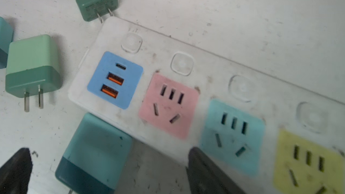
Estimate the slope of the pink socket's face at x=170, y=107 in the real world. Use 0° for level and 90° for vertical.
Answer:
1 deg
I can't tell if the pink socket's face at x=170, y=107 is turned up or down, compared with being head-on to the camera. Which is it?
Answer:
Up
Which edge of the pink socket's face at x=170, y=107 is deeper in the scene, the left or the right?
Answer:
Right
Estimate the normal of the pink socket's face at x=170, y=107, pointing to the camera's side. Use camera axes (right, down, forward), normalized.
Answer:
x=0.21, y=-0.20, z=-0.96
